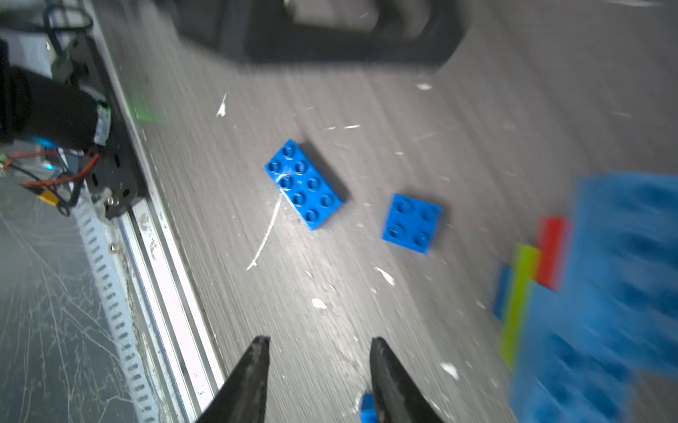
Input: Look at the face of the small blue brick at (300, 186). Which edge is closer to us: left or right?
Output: right
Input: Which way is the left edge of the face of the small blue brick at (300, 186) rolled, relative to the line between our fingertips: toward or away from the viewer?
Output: away
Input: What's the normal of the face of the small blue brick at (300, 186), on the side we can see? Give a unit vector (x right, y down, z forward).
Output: [-0.27, 0.03, -0.96]
